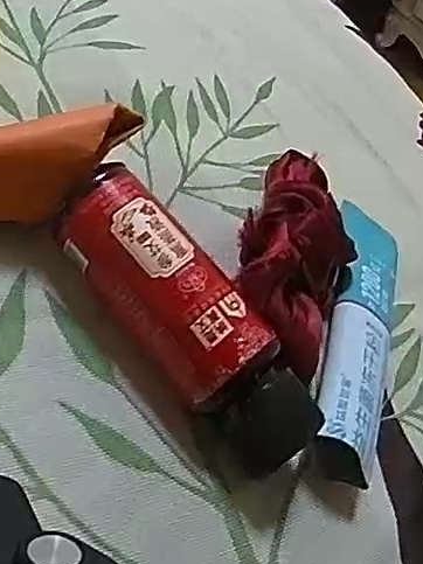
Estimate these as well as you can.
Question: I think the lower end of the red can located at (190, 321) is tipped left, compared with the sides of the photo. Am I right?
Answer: no

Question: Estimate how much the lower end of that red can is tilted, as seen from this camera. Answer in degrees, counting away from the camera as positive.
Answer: -5

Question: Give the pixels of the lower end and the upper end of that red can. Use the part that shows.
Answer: (291, 457) and (80, 190)

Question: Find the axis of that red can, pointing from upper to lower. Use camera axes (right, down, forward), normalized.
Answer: [0.66, 0.75, -0.10]

